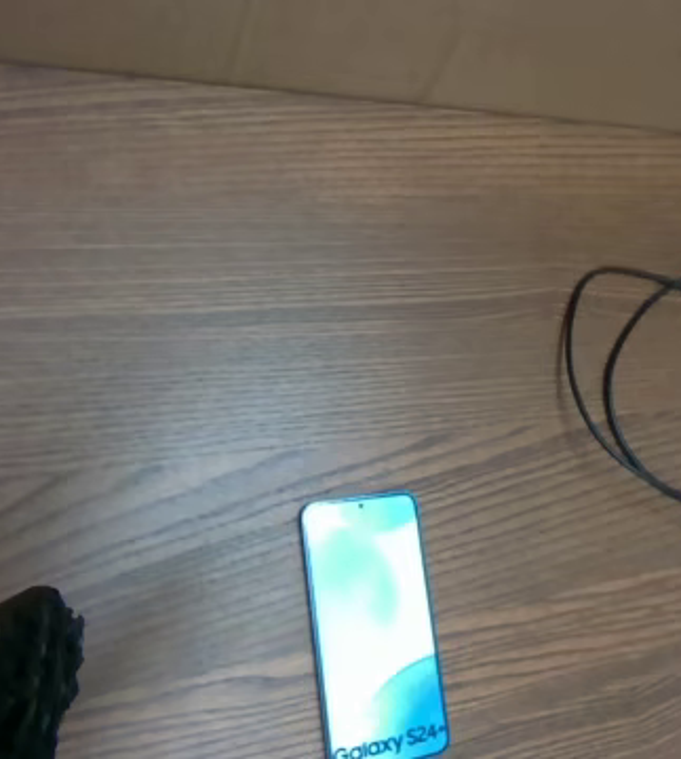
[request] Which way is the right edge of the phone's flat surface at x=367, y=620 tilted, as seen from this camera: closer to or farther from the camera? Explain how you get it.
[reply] Normal (right, down, forward): x=0.26, y=-0.22, z=-0.94
Result: Farther
